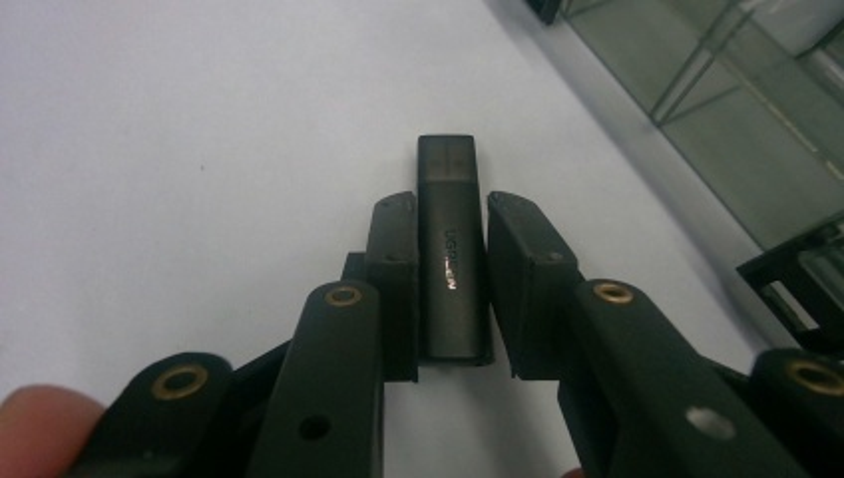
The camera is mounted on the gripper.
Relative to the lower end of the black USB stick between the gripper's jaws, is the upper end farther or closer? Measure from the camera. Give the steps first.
Ends: upper [448, 135]; lower [452, 365]
Axis, lower to upper (right, down, forward): x=0.01, y=-0.93, z=0.36
Result: Farther.
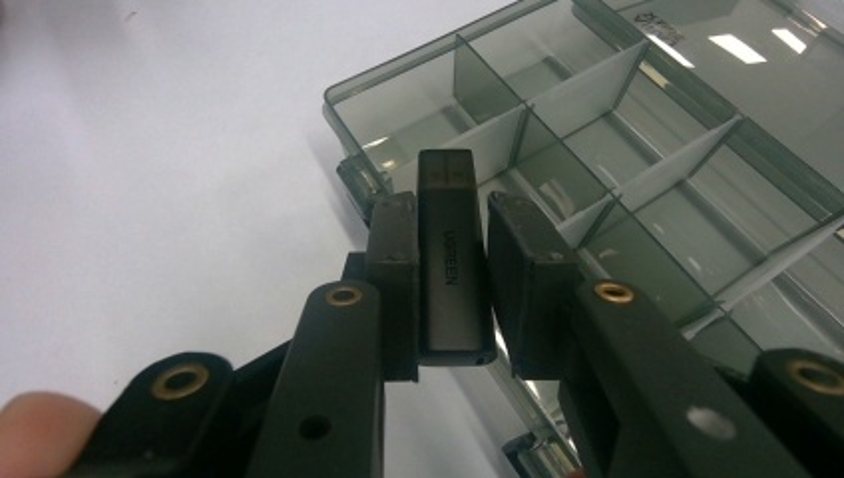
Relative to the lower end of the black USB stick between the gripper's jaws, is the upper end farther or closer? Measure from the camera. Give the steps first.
Ends: upper [448, 149]; lower [455, 365]
Axis, lower to upper (right, down, forward): x=0.01, y=-0.83, z=0.56
Result: Farther.
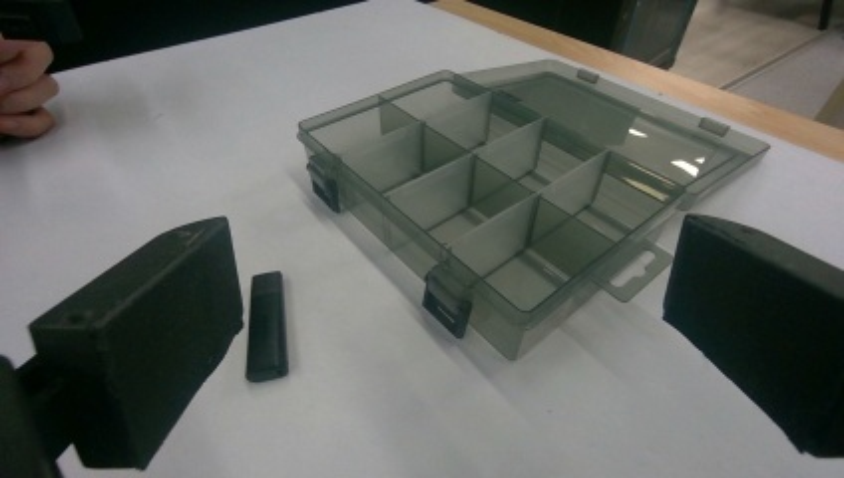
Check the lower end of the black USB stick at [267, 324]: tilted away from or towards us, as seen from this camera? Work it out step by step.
Ends: lower [266, 380]; upper [268, 271]
Axis, upper to lower (right, down, forward): x=0.23, y=0.67, z=-0.70
Result: Towards.
